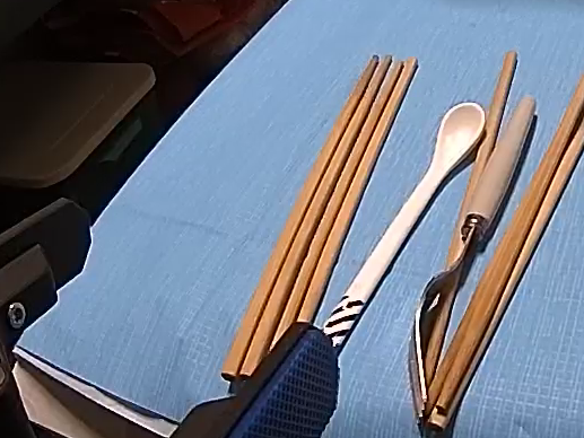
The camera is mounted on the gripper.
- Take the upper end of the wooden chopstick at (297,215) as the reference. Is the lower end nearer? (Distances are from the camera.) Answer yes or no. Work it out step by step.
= Ends: lower (228,378); upper (377,56)
Axis, upper to lower (right, down, forward): (-0.34, 0.68, -0.65)
Result: Yes.
